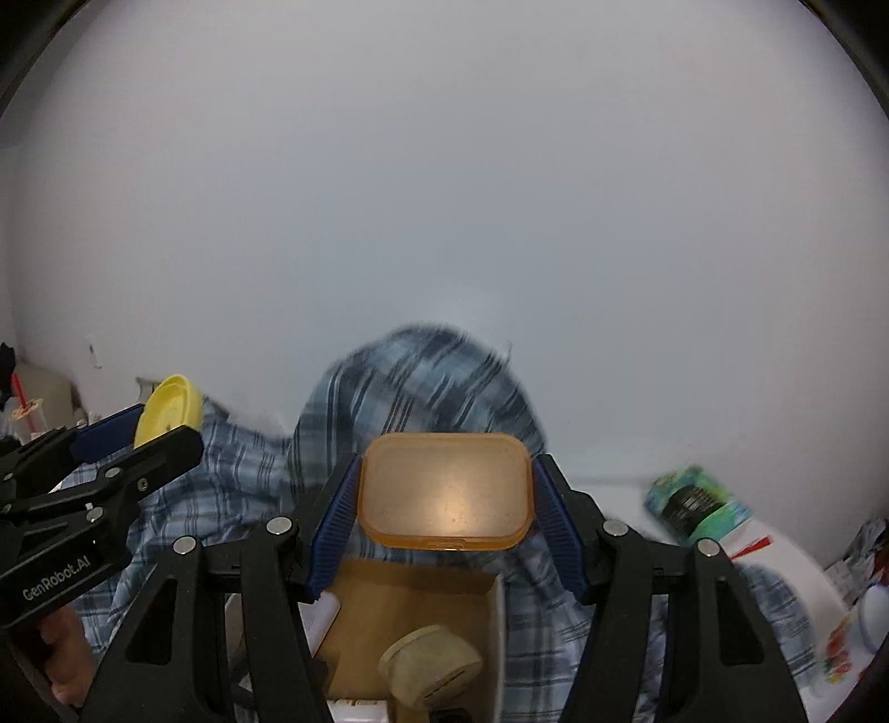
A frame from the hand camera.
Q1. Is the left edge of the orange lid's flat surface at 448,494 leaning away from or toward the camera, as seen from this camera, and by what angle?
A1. 4° away

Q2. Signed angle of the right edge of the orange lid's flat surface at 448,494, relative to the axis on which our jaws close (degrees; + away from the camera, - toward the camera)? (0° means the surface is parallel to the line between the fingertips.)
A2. -5

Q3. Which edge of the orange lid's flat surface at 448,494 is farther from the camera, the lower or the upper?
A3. upper

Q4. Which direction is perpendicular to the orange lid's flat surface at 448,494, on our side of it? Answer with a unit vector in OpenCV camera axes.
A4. (-0.08, -0.53, -0.84)

